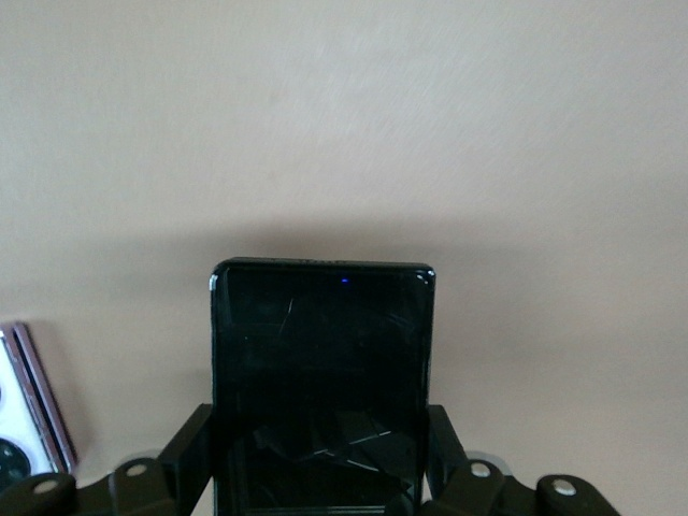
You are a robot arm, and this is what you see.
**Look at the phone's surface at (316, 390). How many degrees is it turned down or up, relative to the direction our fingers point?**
2 degrees down

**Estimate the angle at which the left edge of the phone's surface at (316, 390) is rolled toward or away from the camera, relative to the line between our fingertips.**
2 degrees toward the camera

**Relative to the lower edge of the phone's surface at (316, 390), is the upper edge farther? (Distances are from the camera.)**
no

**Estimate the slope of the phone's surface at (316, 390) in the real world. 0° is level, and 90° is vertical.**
6 degrees

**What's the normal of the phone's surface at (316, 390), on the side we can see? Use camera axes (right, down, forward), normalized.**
(0.02, 0.11, -0.99)

